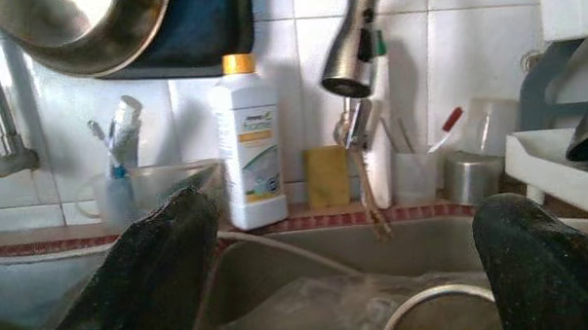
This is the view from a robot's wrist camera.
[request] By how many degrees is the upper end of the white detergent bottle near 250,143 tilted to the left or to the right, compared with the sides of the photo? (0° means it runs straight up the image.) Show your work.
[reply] Ends: upper 239,54; lower 262,228
Result: Left by 8 deg
